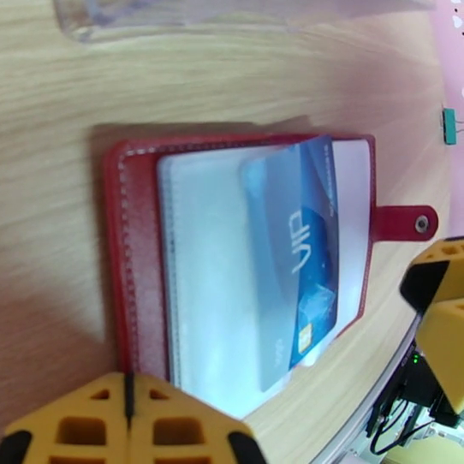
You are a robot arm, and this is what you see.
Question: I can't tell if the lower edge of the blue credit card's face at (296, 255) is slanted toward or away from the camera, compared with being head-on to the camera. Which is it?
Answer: away

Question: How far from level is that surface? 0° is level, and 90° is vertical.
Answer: 1°

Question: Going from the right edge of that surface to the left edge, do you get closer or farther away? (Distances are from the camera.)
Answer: closer

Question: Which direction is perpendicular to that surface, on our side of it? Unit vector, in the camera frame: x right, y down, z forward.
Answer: [0.73, 0.13, -0.67]

